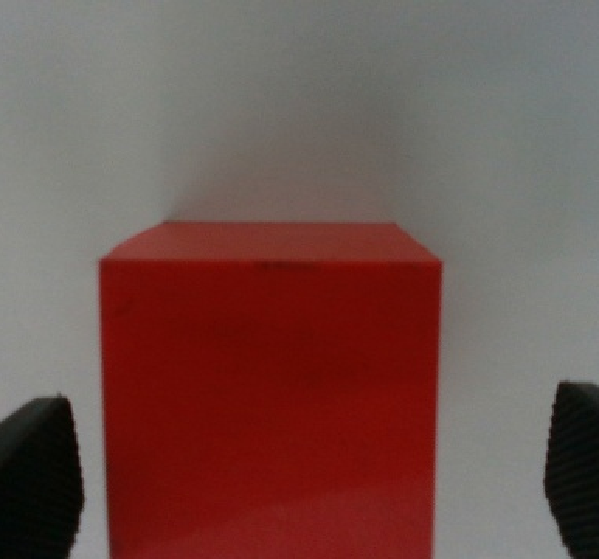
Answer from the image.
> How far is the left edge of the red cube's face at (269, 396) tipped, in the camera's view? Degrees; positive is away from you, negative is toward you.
-1
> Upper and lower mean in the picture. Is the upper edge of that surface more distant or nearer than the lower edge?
Nearer
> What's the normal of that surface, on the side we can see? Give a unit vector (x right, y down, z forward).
[0.06, 0.15, -0.99]
